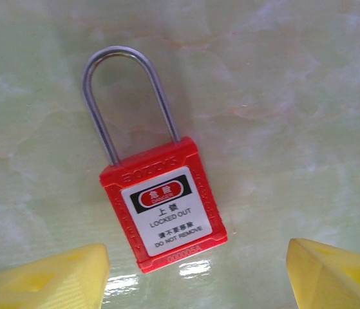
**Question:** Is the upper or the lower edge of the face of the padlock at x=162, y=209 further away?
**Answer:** lower

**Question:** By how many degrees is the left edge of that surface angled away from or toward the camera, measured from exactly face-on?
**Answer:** 0°

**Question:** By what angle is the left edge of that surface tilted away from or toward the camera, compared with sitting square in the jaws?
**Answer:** 7° toward

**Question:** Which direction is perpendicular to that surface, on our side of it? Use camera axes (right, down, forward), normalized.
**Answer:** x=0.06, y=0.19, z=-0.98

